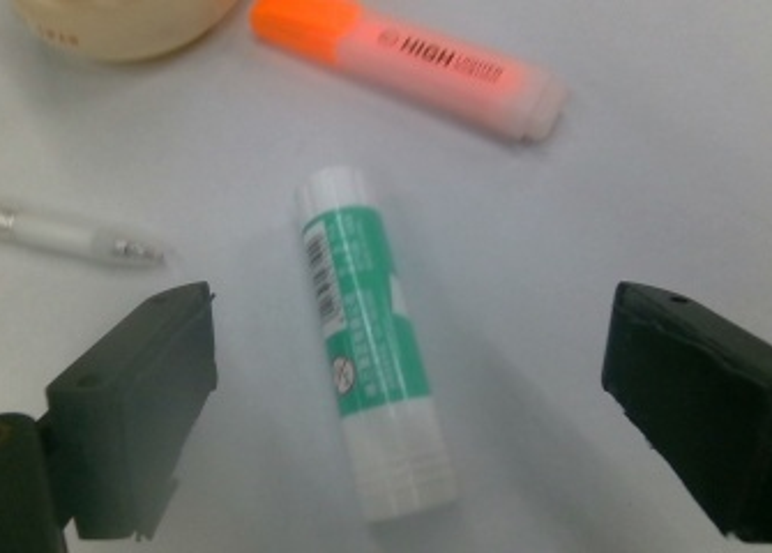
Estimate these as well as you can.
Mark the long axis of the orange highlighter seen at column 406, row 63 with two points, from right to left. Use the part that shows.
column 559, row 111 and column 248, row 16

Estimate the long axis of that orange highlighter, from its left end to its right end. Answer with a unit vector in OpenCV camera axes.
(0.89, 0.39, -0.23)

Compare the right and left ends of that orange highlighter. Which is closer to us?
The right end.

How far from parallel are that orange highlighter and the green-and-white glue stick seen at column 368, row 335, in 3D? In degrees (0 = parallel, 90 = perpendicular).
51 degrees.

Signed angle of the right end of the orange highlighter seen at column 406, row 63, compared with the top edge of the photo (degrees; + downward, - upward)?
17

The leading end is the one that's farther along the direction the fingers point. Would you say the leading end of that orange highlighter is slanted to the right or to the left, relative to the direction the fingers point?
To the left.

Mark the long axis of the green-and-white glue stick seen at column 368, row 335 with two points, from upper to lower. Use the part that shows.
column 333, row 167 and column 405, row 515

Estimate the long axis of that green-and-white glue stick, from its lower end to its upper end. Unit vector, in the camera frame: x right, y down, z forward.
(-0.21, -0.92, 0.34)

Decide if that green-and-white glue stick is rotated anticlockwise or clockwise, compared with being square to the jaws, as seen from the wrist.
Anticlockwise.

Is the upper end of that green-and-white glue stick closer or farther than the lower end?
Farther.

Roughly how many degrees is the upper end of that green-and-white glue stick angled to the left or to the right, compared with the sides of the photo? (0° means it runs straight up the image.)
12 degrees to the left.

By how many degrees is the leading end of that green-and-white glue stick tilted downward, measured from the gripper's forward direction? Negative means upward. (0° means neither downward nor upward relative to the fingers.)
-51

